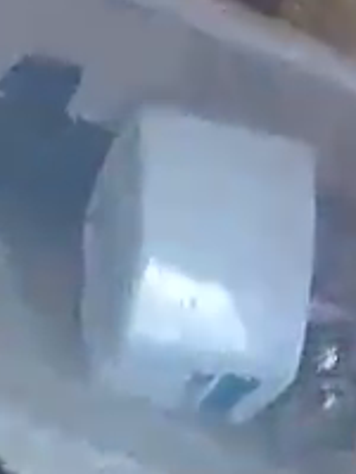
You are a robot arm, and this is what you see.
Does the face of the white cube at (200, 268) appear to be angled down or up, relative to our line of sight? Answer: down
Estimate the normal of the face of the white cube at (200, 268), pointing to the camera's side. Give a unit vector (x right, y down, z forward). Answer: (-0.09, 0.62, -0.78)
